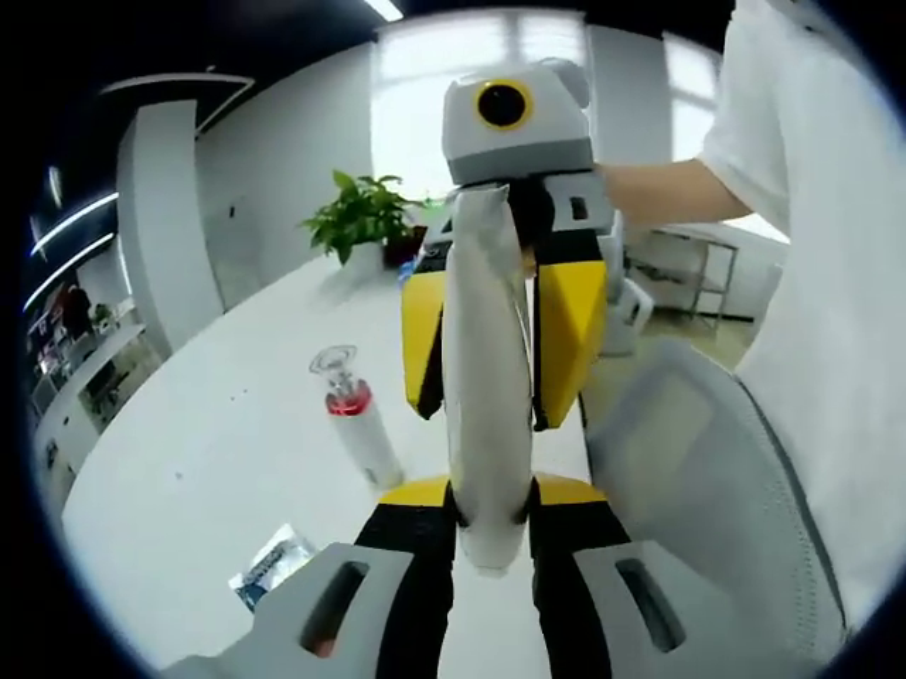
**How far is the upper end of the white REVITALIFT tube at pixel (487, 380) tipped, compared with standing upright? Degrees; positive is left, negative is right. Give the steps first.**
Ends: upper (478, 187); lower (495, 572)
Axis, lower to upper (right, down, forward): x=-0.07, y=-0.98, z=-0.18
Up: x=-0.09, y=-0.86, z=-0.49
Result: 0

